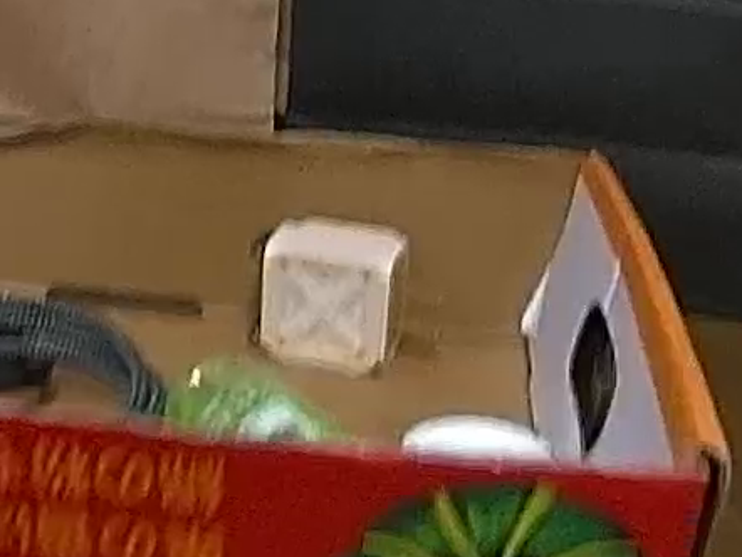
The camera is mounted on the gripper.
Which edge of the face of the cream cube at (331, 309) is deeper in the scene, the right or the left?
the left edge
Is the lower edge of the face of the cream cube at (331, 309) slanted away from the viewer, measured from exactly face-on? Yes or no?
yes
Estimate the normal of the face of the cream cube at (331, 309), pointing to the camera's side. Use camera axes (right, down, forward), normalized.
[-0.21, 0.31, -0.93]
